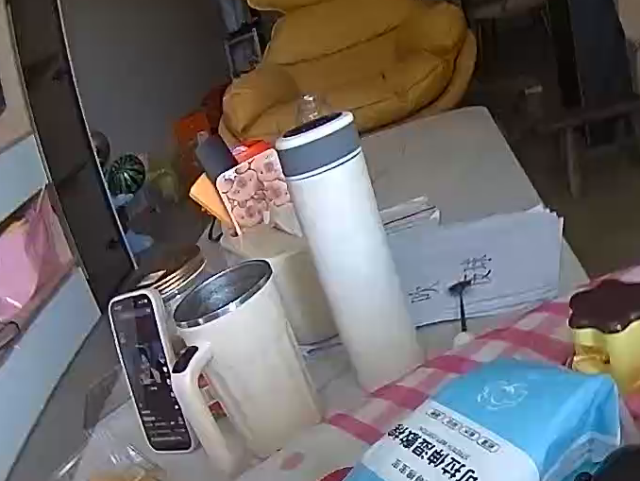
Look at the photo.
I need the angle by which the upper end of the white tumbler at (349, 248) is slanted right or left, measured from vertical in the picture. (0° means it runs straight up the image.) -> left by 17°
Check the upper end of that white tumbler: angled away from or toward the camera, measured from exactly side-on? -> toward
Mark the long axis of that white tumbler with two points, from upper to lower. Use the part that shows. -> (313, 115) and (393, 380)
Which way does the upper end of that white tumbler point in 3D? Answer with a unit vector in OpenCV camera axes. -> x=-0.32, y=-0.90, z=-0.29
